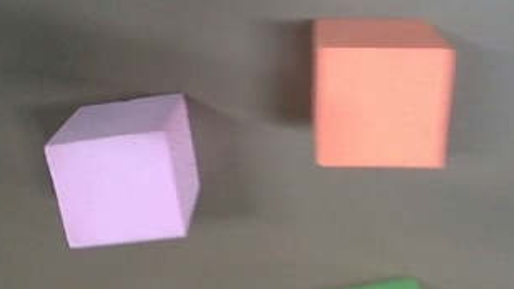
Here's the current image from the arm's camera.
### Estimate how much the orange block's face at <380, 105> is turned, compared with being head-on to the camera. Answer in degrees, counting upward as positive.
-19

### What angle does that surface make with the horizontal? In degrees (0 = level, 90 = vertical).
1°

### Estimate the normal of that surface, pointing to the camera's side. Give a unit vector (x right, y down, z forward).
x=-0.06, y=0.38, z=-0.92

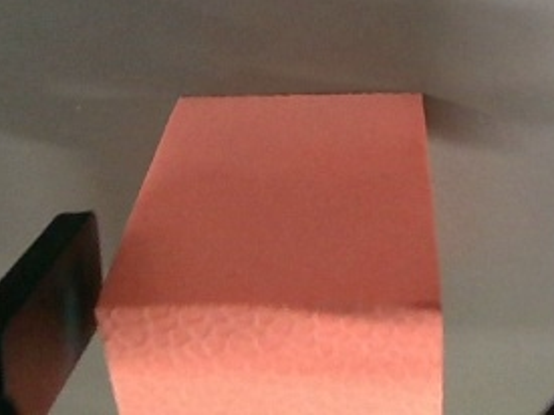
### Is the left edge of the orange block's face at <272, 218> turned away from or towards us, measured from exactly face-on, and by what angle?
8° away

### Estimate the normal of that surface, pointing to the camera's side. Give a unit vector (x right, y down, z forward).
x=-0.09, y=-0.73, z=-0.67

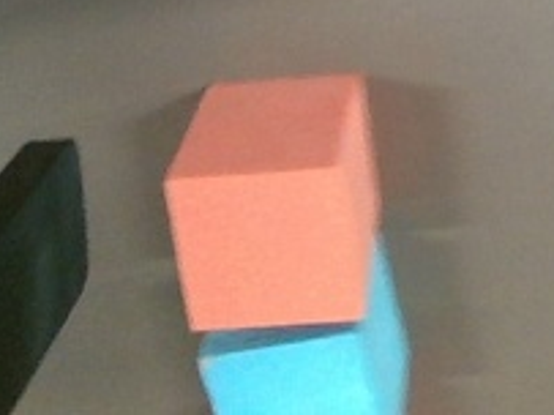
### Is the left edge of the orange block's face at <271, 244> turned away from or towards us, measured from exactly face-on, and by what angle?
11° away

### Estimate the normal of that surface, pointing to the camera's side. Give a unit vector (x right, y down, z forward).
x=-0.15, y=0.54, z=-0.83

